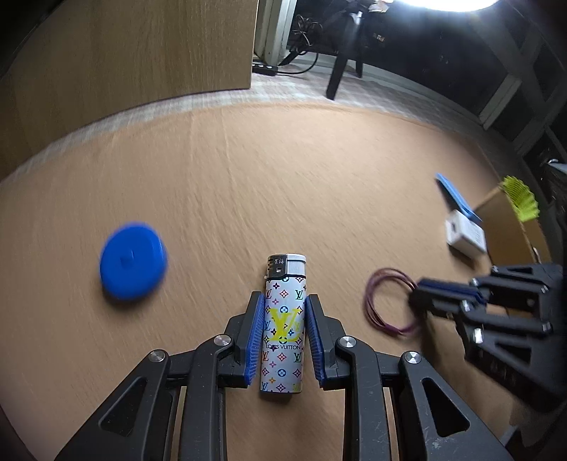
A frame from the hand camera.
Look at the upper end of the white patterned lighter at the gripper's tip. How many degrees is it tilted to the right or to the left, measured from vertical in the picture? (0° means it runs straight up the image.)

to the right by 4°

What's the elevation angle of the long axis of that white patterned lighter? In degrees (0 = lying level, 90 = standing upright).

3°

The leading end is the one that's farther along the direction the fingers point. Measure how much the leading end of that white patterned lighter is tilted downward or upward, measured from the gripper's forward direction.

upward by 51°

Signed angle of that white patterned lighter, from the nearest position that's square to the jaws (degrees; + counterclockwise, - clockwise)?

-5

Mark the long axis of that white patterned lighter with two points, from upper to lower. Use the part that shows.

<288, 253> and <279, 392>

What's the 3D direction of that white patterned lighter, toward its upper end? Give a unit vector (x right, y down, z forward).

x=0.07, y=-0.90, z=0.44

